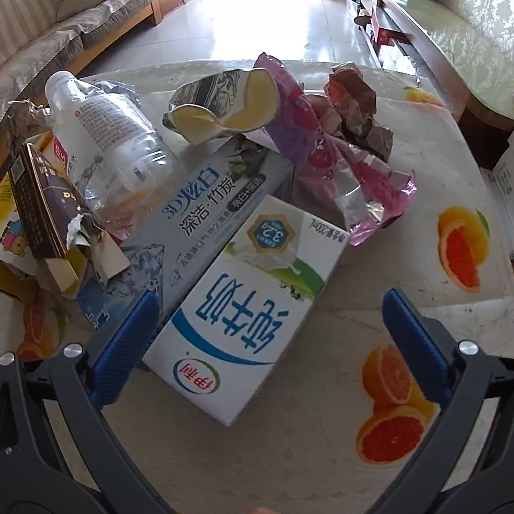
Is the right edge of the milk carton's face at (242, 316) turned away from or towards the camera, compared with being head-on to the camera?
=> towards
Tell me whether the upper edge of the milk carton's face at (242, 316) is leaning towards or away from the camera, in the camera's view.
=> away
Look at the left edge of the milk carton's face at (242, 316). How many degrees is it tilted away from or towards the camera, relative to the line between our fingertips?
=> 3° away
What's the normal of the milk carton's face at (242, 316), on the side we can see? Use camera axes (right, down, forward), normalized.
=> (-0.09, -0.40, -0.91)
